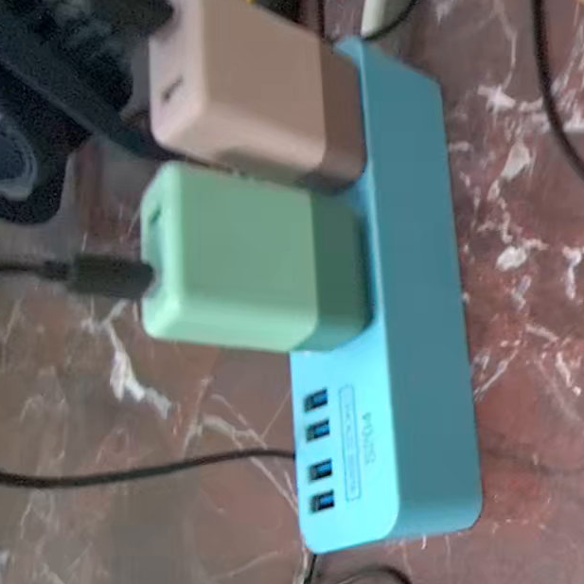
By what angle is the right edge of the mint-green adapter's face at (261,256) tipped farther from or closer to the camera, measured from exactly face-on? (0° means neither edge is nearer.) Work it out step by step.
Normal (right, down, forward): (0.34, -0.33, -0.88)
Result: 20 deg farther.

